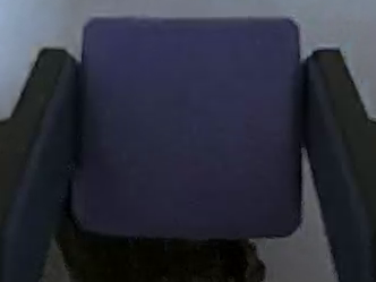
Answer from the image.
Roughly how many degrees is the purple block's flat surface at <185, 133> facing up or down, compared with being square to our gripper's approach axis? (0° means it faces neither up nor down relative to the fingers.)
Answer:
26 degrees up
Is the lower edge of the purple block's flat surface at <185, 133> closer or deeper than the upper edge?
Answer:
deeper
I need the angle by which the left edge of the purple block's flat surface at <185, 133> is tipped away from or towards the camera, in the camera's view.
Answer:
5 degrees away
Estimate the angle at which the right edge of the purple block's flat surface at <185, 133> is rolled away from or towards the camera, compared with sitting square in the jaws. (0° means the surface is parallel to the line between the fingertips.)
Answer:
6 degrees towards
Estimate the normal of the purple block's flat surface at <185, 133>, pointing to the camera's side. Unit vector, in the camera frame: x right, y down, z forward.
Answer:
x=-0.09, y=0.16, z=-0.98
